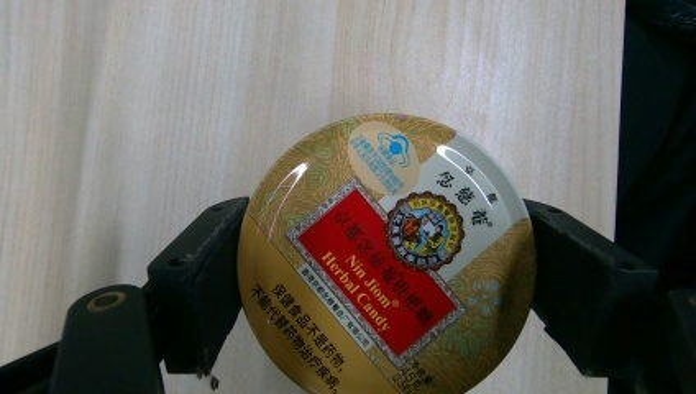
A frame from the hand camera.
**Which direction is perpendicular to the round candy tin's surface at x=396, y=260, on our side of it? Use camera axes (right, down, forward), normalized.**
x=0.00, y=0.01, z=-1.00

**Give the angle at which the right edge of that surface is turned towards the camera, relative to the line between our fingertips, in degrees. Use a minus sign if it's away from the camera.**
0

